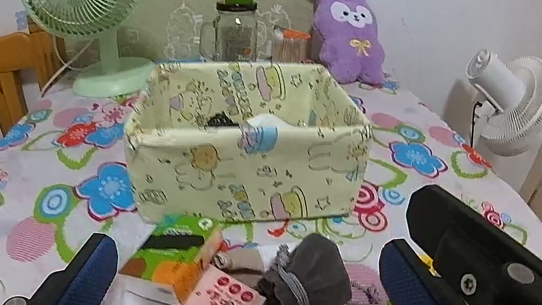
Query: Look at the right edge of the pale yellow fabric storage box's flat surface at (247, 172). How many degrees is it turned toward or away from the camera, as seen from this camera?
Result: 9 deg away from the camera
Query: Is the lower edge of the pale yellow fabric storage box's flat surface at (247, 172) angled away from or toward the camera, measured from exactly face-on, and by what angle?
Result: 39 deg away from the camera
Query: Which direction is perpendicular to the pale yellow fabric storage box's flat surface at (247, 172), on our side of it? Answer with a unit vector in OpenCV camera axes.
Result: (0.17, 0.57, -0.80)
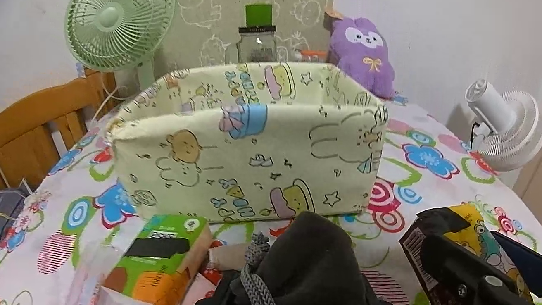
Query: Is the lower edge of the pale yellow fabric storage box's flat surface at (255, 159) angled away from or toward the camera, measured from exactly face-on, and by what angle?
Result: 33 deg away from the camera
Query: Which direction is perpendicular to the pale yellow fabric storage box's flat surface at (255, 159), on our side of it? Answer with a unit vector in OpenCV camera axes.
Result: (0.08, 0.52, -0.85)
